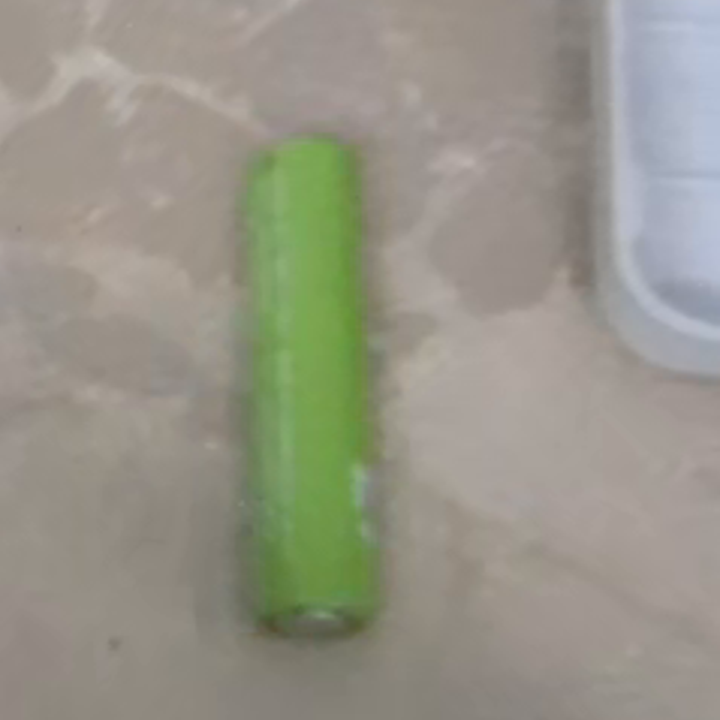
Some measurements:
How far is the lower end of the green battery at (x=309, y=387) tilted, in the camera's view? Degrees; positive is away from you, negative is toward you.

-22

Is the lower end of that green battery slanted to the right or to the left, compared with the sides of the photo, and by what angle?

Right by 2 degrees

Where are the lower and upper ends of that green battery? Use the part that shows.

(x=316, y=637) and (x=302, y=137)

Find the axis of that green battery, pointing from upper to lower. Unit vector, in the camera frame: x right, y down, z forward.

[0.04, 0.92, -0.38]

